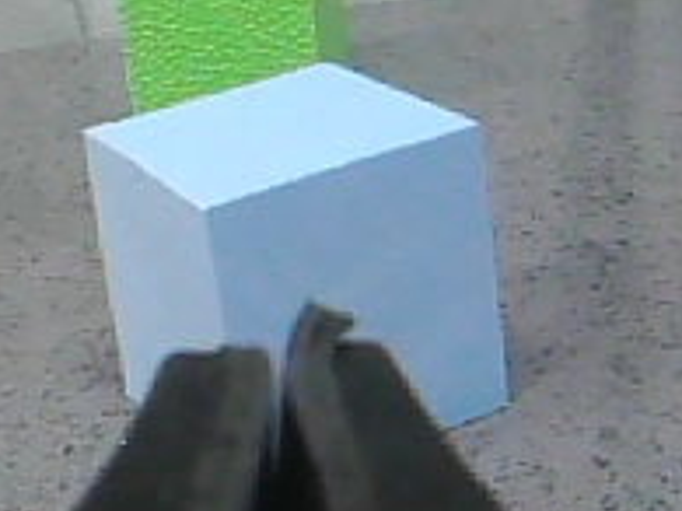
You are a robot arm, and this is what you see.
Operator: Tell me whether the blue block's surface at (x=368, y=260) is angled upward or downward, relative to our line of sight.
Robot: down
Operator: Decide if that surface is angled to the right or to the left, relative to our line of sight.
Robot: right
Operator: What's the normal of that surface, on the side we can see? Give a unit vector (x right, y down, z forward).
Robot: x=0.49, y=0.29, z=-0.82
